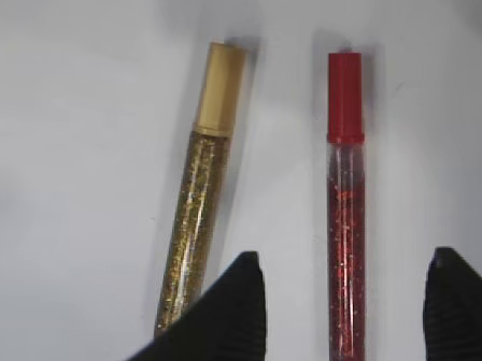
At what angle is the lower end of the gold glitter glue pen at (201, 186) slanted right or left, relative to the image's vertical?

Left by 11°.

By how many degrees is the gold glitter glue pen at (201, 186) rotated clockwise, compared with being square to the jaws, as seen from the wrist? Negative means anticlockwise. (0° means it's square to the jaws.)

14

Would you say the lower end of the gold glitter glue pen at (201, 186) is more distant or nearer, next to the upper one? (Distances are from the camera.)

More distant.

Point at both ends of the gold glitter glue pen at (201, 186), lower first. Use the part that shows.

(170, 337) and (229, 45)

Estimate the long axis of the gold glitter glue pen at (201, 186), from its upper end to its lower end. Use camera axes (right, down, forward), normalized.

[-0.19, 0.95, 0.25]

